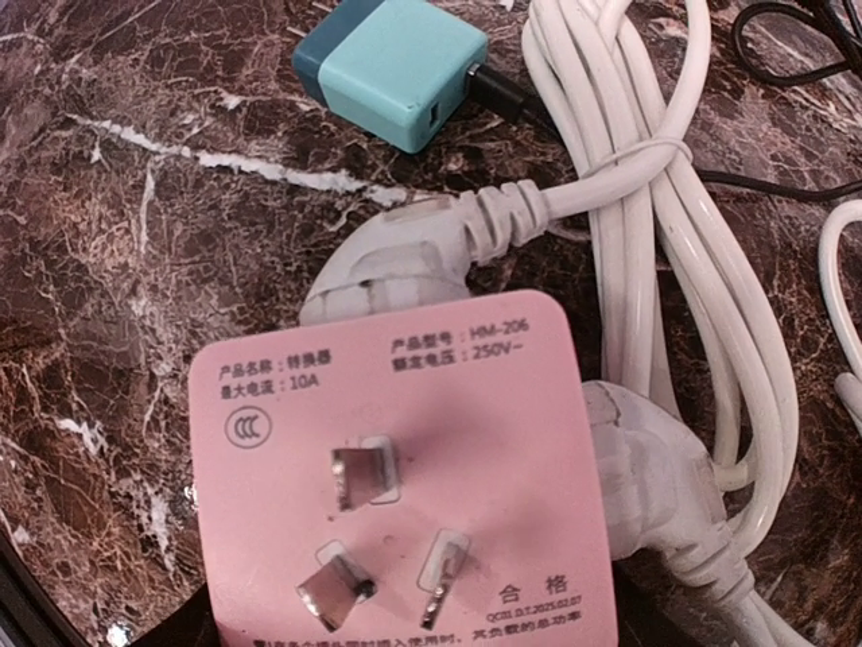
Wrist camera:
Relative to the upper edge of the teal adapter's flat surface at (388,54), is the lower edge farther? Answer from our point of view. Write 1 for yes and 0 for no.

0

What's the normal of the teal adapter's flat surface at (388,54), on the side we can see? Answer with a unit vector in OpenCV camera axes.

x=-0.05, y=-0.11, z=-0.99

